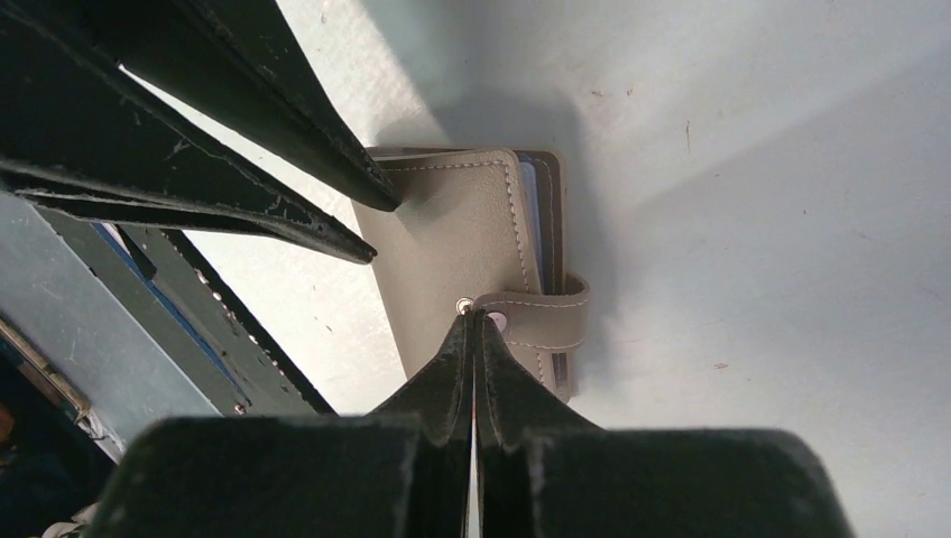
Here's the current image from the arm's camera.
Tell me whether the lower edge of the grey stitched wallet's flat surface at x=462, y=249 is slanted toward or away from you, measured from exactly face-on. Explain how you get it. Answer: Normal (right, down, forward): [-0.46, 0.51, -0.72]
Result: away
